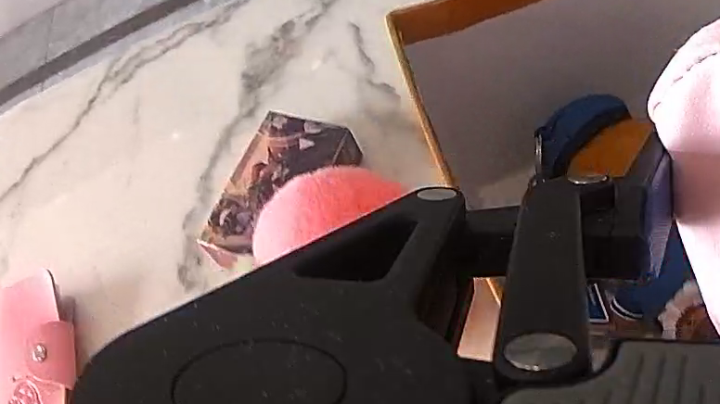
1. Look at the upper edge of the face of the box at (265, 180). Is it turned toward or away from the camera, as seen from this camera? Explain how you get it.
Normal (right, down, forward): [-0.33, -0.55, -0.77]
Result: away
